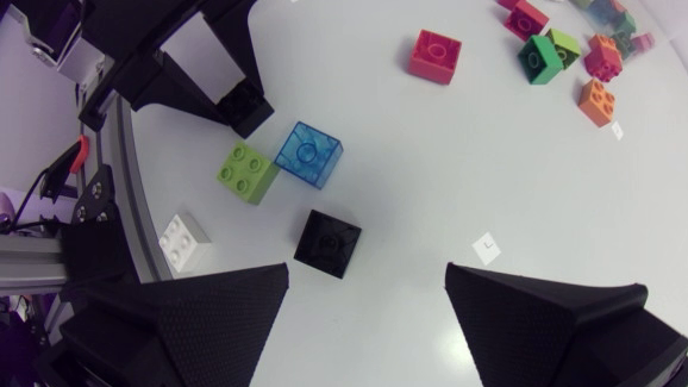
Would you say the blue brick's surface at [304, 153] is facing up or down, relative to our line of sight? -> Up.
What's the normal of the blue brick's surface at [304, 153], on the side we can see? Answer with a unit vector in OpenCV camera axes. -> [0.00, -0.12, -0.99]
